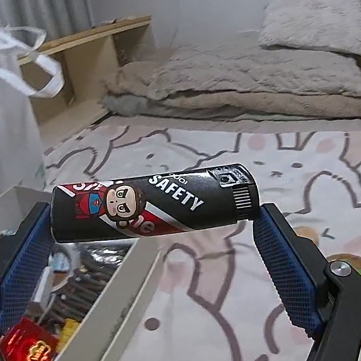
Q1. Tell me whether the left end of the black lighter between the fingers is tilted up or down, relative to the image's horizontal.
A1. Down.

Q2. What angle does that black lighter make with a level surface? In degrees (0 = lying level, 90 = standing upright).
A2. 5 degrees.

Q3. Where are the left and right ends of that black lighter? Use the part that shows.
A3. (50,219) and (257,186)

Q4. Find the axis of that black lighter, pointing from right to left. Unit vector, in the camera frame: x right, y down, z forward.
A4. (-0.98, 0.17, -0.11)

